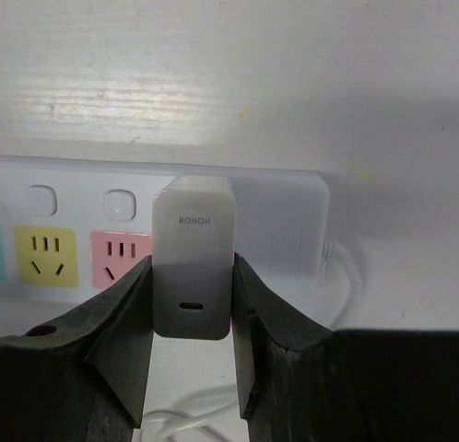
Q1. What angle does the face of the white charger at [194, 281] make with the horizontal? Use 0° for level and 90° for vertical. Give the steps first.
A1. Normal (right, down, forward): x=0.02, y=0.23, z=-0.97
Up: x=-0.04, y=0.28, z=-0.96
Result: 5°

